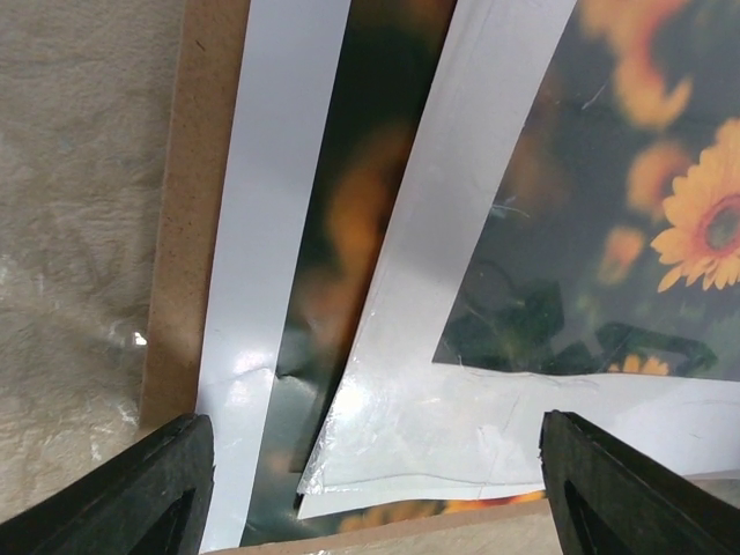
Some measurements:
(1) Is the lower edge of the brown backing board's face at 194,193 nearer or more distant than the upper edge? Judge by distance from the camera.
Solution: More distant.
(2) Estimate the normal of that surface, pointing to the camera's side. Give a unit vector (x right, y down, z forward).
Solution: [0.33, 0.38, -0.86]
